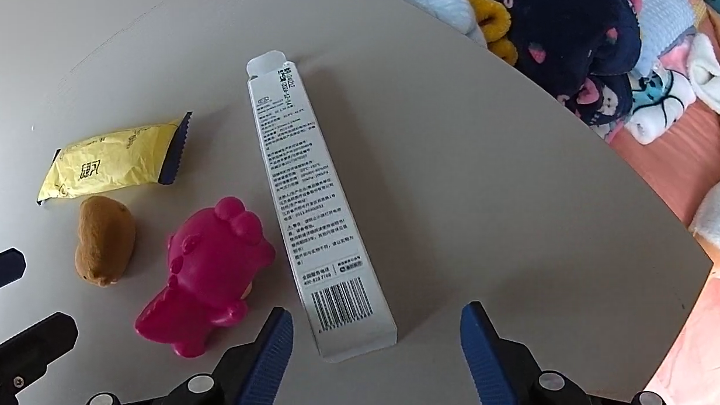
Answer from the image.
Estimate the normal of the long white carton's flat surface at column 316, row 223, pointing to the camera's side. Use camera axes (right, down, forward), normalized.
x=-0.10, y=-0.46, z=-0.88
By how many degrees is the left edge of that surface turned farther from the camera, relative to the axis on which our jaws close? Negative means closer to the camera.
4
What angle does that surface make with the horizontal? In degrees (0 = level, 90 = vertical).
1°
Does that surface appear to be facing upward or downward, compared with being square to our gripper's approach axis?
upward
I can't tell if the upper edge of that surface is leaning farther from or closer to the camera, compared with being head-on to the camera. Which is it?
farther from the camera
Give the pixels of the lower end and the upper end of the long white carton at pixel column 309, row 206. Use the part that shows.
column 361, row 357 and column 266, row 53
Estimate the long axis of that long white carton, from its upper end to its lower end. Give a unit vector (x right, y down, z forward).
x=0.32, y=0.82, z=-0.47
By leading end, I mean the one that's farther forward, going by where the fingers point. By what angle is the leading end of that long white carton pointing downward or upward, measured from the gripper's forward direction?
upward by 49°
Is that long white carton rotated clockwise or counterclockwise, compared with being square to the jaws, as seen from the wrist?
counterclockwise
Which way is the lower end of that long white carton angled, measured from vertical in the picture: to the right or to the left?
to the right
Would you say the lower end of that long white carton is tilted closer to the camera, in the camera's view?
yes
